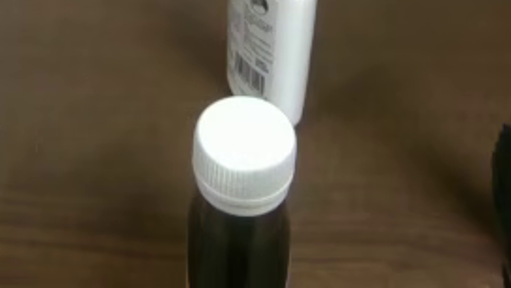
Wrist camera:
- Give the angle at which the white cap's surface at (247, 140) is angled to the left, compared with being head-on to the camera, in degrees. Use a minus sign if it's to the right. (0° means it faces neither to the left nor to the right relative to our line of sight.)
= -5
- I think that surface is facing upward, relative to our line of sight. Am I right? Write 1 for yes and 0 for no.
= 1
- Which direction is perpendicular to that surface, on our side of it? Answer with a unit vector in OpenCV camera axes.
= [0.08, -0.67, -0.73]
